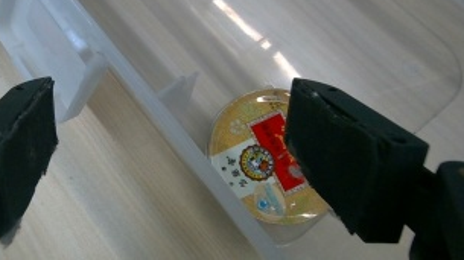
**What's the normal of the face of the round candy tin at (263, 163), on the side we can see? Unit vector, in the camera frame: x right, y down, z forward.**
[0.18, -0.15, -0.97]

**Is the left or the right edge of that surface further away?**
right

